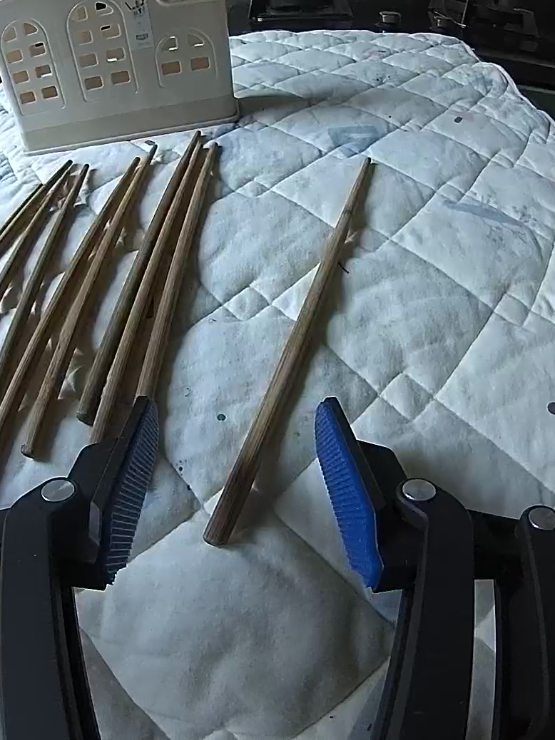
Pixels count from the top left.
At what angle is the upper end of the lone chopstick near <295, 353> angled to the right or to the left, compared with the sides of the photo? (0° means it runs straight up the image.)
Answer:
Right by 22°.
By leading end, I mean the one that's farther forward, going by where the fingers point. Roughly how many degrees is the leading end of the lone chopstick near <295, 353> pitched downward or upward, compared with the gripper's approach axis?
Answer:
Up by 33°.
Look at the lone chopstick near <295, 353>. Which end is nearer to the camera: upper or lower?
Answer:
Lower.
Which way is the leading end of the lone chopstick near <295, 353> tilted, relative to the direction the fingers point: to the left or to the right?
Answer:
Right.
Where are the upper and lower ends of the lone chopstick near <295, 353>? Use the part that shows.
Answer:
<367, 157> and <210, 544>
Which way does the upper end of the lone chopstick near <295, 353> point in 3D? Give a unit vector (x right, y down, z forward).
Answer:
x=0.33, y=-0.78, z=0.54
